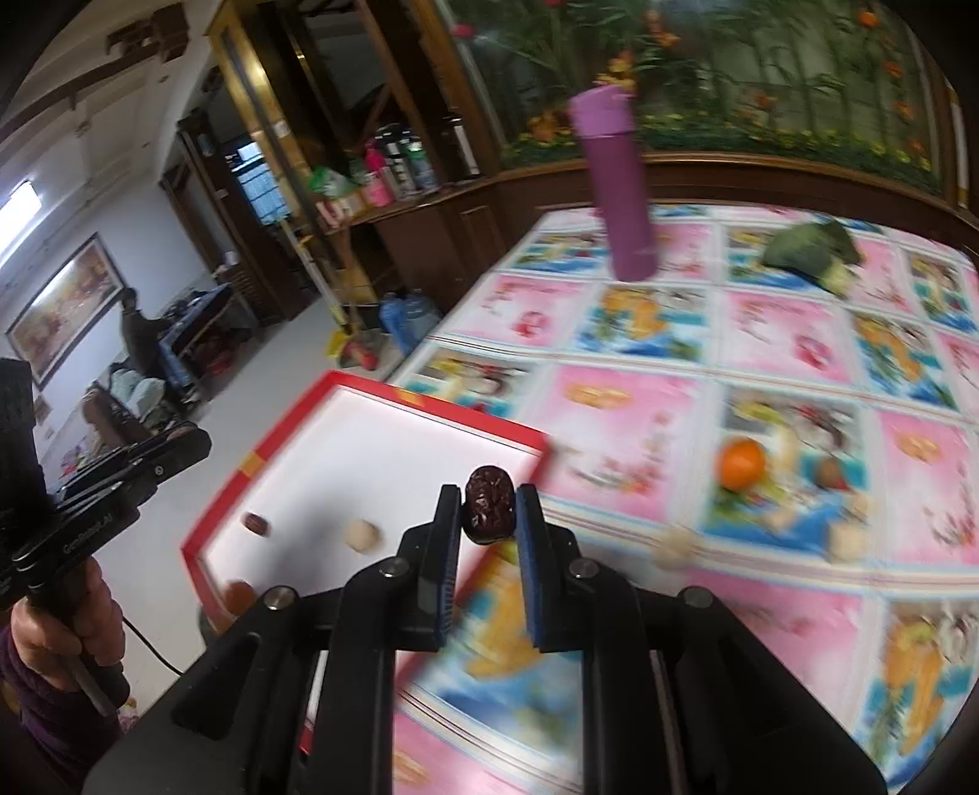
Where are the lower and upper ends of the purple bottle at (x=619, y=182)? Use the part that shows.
(x=637, y=281) and (x=591, y=86)
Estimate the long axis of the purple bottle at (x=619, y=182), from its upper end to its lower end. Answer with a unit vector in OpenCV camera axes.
x=0.34, y=0.68, z=0.65
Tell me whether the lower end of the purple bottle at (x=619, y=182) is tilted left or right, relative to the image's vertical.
right
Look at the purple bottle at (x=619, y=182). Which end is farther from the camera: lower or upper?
lower
